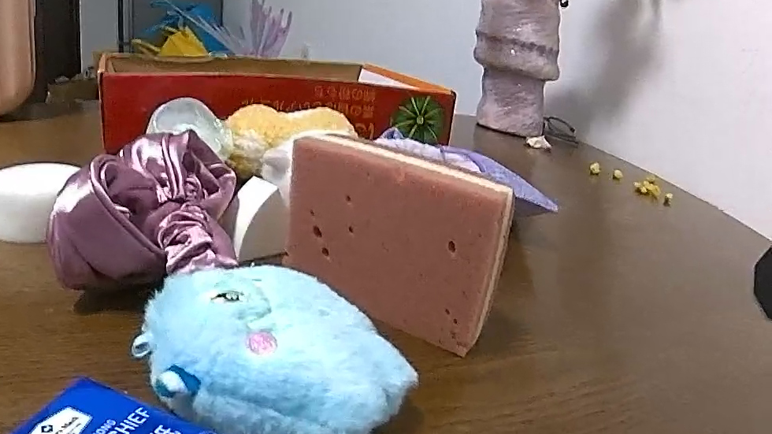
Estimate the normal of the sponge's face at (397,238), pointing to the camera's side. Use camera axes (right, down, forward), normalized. x=-0.43, y=0.19, z=-0.88
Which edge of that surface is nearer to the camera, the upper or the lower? The upper edge.
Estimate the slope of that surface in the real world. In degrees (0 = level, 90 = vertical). 89 deg.
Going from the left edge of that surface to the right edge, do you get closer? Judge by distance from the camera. Yes.
